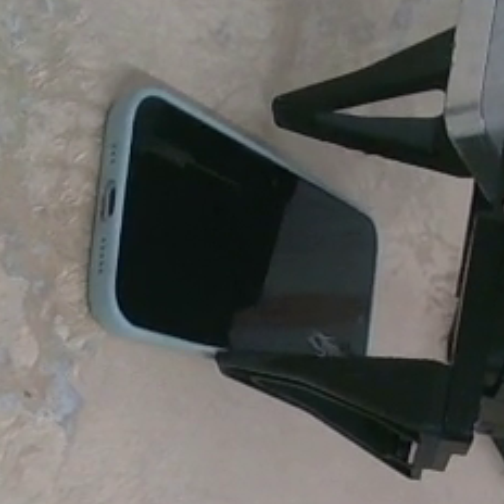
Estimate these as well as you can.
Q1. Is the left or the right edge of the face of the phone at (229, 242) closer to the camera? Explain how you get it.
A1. Normal (right, down, forward): x=0.81, y=-0.05, z=-0.59
Result: the left edge

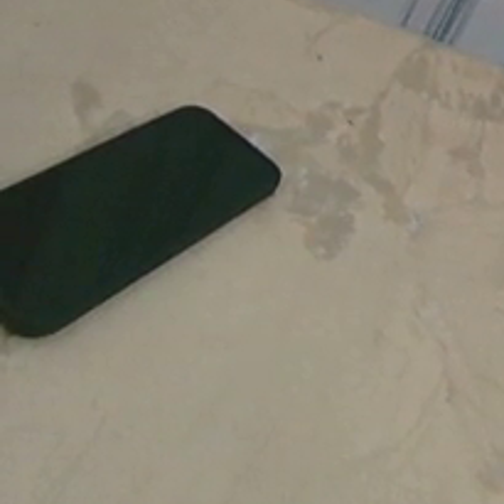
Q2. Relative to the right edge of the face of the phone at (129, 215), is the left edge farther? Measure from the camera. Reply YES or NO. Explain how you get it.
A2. Normal (right, down, forward): x=0.28, y=-0.58, z=-0.77
Result: NO

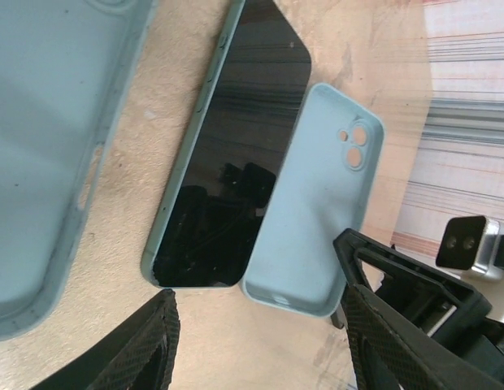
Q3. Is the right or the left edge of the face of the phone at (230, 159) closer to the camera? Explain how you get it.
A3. Normal (right, down, forward): x=0.77, y=0.21, z=-0.61
Result: the left edge

